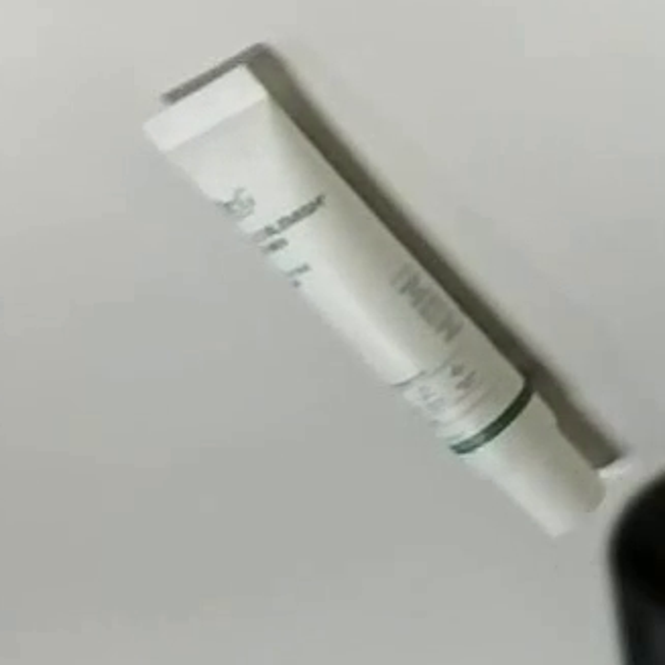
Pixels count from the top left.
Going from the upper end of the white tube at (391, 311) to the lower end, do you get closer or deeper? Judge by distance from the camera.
deeper
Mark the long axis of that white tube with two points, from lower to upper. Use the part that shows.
(587, 513) and (184, 97)
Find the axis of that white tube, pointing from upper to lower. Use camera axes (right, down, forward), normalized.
(0.65, 0.72, 0.24)
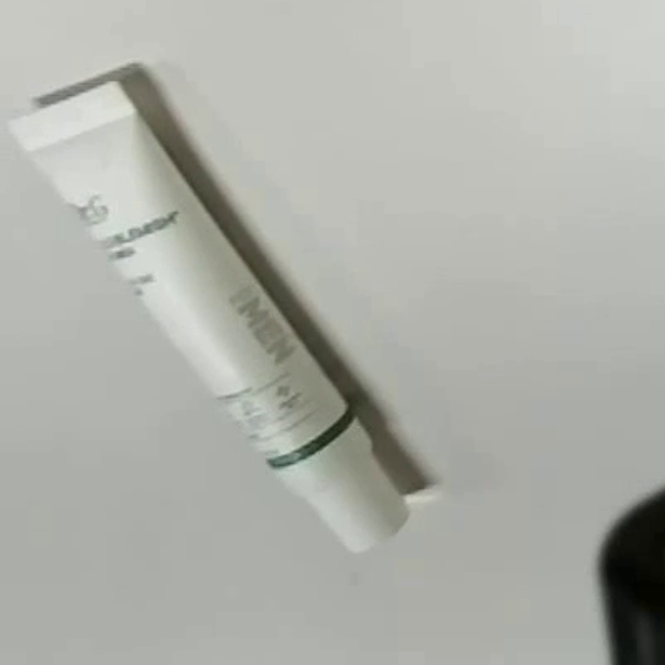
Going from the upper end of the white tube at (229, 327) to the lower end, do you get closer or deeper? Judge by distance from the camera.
deeper
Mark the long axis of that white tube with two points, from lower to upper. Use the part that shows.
(389, 536) and (56, 101)
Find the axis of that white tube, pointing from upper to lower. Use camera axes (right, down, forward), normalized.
(0.53, 0.80, 0.28)
